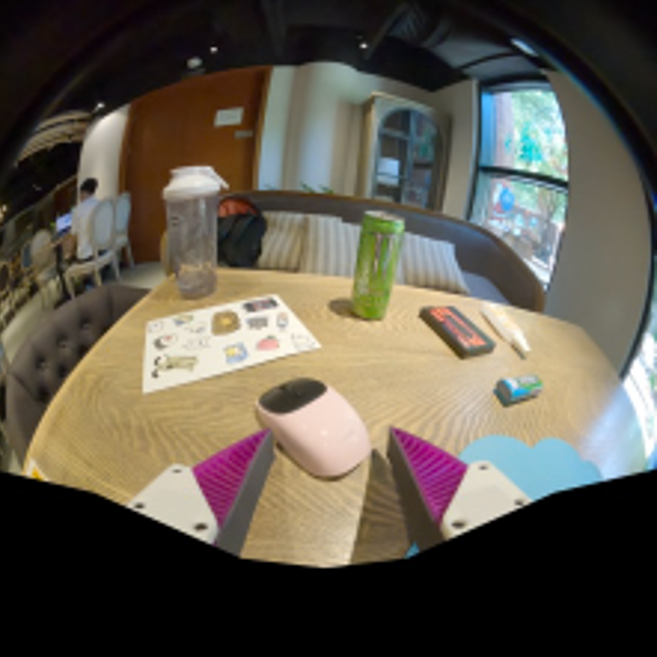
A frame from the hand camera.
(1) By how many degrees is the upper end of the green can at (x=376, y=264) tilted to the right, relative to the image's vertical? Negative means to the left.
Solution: 10
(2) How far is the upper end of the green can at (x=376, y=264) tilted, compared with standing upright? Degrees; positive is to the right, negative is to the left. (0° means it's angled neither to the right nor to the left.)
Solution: 1
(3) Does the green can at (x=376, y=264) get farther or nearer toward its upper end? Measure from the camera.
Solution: nearer
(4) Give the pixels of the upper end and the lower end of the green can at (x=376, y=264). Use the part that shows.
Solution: (x=385, y=212) and (x=366, y=317)
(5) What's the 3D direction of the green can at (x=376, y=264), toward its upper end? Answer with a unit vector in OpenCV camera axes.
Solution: x=0.11, y=-0.84, z=-0.53
